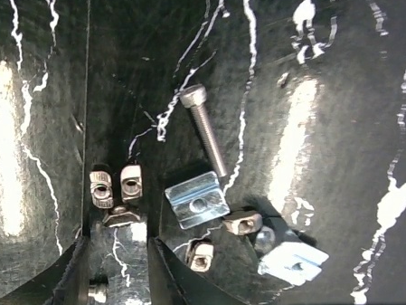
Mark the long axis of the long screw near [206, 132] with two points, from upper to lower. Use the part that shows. [189, 87] and [222, 177]
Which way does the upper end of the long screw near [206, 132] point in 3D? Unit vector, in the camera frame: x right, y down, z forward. [-0.32, -0.84, -0.44]
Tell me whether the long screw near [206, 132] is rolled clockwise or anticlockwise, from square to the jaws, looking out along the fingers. anticlockwise
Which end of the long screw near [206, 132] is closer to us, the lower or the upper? upper
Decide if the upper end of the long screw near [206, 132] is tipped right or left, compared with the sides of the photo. left
